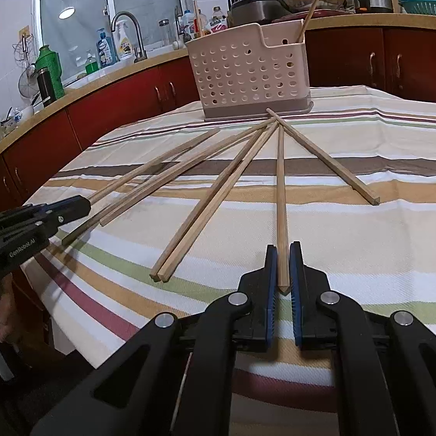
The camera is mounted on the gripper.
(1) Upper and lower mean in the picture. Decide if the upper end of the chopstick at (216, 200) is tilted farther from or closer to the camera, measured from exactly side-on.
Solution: Farther from the camera.
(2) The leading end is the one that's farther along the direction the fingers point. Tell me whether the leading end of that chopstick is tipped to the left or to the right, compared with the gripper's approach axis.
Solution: To the right.
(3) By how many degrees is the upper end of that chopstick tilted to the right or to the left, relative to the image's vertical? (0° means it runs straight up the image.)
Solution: To the right by 36 degrees.
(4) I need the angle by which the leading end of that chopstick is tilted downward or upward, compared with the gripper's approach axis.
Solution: Upward by 25 degrees.
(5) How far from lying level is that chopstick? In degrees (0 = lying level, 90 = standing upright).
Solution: 0 degrees.
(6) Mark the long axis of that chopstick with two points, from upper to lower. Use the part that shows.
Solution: (276, 123) and (161, 280)
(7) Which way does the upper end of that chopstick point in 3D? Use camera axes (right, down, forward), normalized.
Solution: (0.46, -0.68, 0.58)
